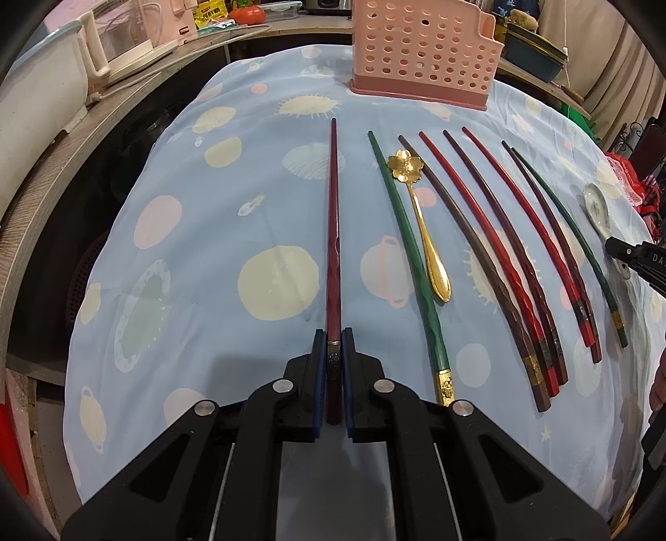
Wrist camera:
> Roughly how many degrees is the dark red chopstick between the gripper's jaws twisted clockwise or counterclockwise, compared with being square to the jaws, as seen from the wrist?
0°
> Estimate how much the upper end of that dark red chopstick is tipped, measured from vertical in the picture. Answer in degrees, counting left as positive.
0
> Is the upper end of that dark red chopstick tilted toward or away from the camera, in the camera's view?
away from the camera
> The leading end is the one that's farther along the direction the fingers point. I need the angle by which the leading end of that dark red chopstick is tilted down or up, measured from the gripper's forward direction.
46° up
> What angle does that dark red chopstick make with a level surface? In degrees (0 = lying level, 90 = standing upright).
2°
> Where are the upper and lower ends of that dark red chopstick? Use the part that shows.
<333, 118> and <333, 424>
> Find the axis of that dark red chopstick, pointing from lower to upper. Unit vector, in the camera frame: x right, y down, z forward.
x=0.00, y=-0.88, z=0.48
